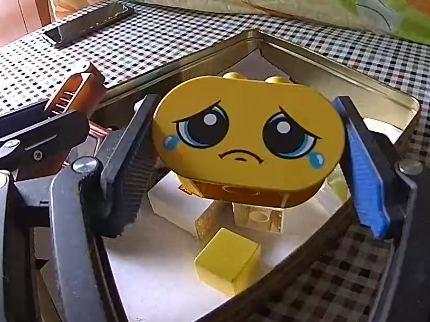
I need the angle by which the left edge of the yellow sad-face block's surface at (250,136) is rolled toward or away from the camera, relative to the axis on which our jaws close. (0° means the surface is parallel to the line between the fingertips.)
Away by 2°.
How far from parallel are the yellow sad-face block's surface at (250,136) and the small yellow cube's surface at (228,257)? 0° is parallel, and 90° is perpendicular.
22°.
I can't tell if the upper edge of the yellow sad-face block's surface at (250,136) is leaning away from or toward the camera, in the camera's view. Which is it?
Away.
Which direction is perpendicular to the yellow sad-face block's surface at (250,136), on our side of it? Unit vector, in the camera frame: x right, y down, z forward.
(-0.11, -0.29, -0.95)
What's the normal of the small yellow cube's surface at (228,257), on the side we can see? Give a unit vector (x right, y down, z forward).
(-0.07, -0.63, -0.77)
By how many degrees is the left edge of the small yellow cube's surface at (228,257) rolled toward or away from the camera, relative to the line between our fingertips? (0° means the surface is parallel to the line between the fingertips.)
Away by 1°.
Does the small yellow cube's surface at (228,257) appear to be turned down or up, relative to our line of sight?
Up.
